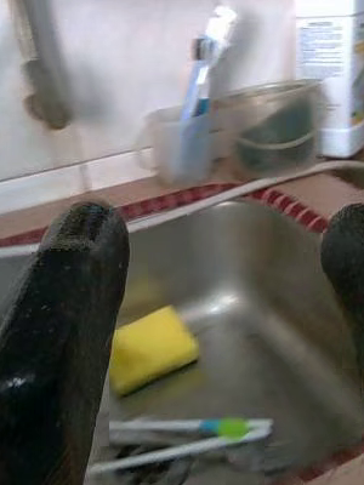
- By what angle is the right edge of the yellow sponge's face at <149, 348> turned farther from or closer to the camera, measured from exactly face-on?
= Closer to the camera by 7°.
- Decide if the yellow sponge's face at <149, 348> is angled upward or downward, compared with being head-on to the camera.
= Upward.
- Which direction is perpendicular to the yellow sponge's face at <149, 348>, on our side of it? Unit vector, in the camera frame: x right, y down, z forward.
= (-0.06, -0.68, -0.73)
